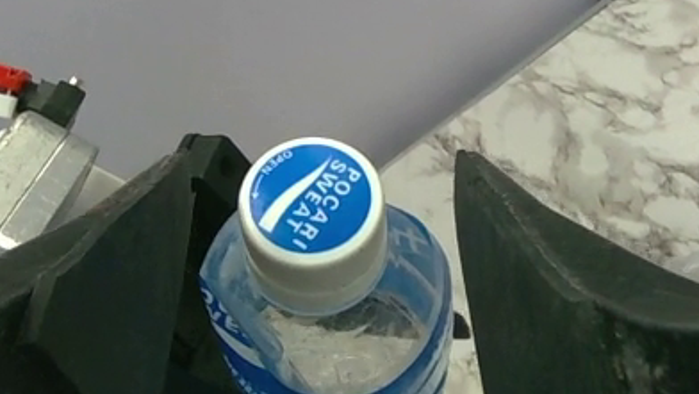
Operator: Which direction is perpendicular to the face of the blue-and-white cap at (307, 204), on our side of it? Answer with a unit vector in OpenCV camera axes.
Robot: x=-0.04, y=-0.27, z=-0.96
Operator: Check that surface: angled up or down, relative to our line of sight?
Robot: up
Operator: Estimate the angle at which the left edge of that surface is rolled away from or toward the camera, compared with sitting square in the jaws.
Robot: 1 degree away from the camera
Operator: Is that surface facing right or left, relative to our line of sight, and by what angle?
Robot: 6 degrees left
